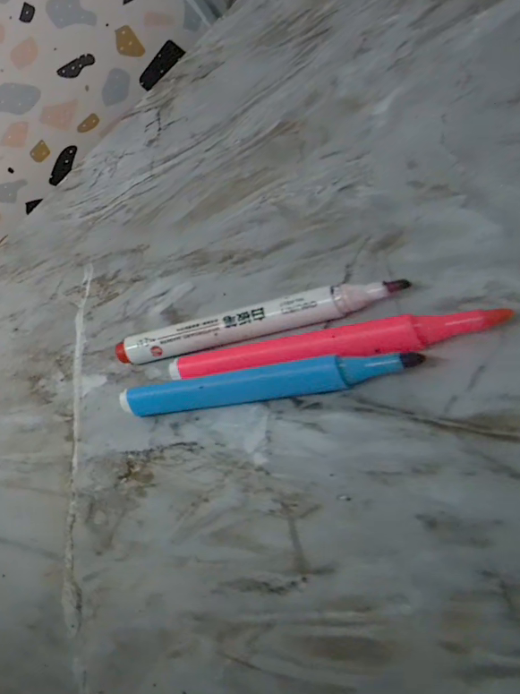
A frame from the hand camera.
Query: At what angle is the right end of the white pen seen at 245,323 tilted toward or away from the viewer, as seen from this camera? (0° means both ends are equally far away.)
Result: toward by 18°
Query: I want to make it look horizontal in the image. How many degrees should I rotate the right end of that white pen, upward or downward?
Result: turn it down by 14°
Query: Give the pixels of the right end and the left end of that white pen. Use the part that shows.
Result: 408,284 and 117,355
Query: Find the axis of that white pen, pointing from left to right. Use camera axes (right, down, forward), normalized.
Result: (0.92, -0.27, -0.29)
